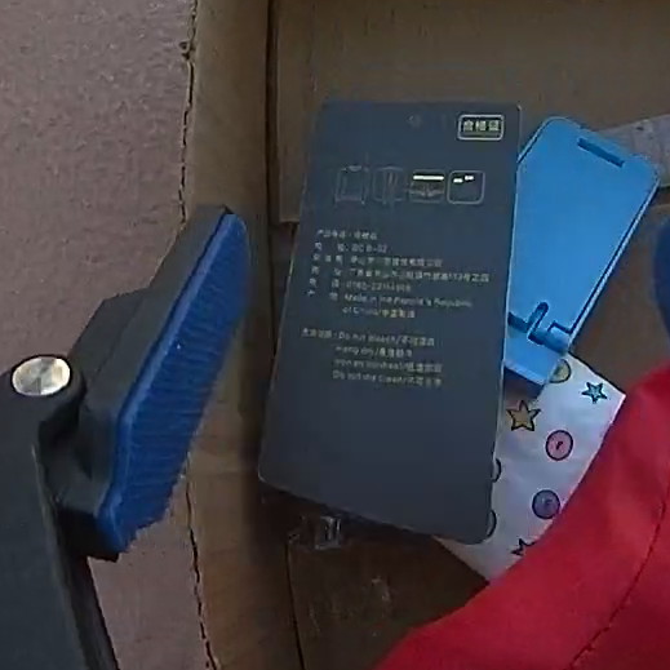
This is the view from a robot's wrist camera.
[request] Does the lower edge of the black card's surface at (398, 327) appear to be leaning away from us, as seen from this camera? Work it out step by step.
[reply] Normal (right, down, forward): (-0.23, -0.20, -0.95)
Result: no
